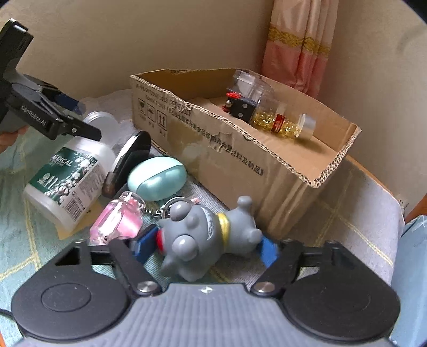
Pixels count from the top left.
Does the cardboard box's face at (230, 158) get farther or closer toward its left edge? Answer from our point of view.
Farther.
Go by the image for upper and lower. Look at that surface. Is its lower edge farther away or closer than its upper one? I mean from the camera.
Farther away.
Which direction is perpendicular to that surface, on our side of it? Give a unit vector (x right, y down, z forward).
[-0.71, 0.36, -0.60]
